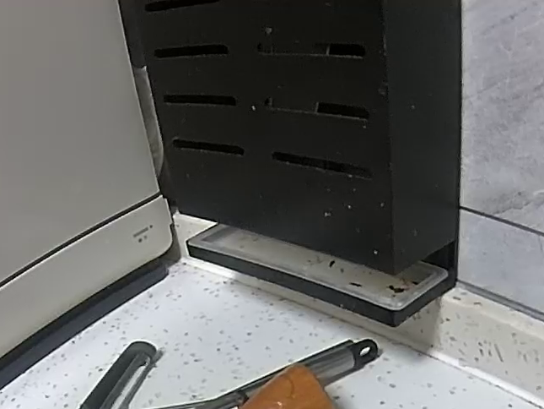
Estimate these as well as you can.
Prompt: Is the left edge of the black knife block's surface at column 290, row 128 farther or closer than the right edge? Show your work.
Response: Normal (right, down, forward): (-0.71, 0.34, -0.62)
Result: farther

